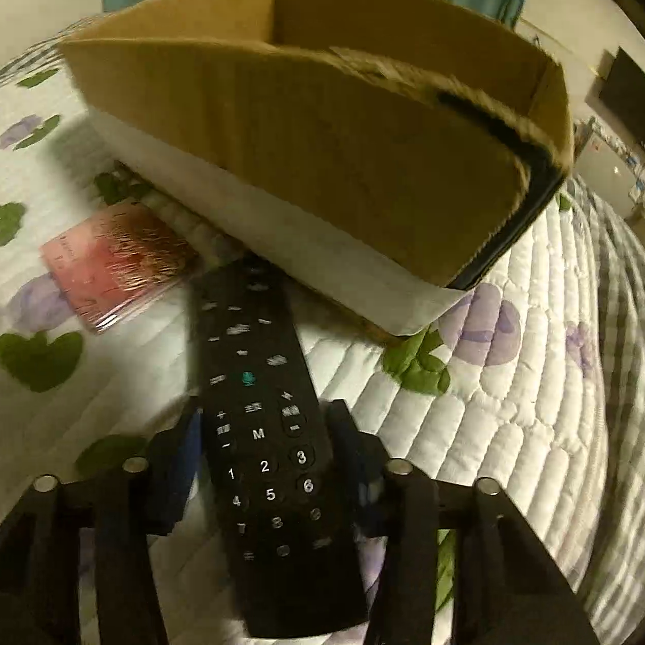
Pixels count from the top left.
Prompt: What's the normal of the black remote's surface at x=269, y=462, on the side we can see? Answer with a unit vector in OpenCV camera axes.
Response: [0.02, -0.56, -0.83]

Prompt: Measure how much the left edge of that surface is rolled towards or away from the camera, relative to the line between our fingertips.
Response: Away by 7 degrees

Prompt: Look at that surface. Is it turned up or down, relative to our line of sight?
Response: Up

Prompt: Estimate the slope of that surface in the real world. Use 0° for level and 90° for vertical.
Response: 18 degrees

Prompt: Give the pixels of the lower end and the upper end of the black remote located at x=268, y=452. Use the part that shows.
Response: x=319, y=635 and x=223, y=261

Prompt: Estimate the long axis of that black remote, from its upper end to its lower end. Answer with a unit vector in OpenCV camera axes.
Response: [0.33, 0.78, -0.53]

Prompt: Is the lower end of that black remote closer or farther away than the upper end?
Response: Closer

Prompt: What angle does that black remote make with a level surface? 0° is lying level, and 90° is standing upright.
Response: 11 degrees

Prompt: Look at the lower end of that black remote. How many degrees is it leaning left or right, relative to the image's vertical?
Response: Right by 14 degrees

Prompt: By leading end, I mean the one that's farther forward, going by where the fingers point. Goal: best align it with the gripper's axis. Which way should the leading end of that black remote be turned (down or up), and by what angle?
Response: Turn it down by 39 degrees

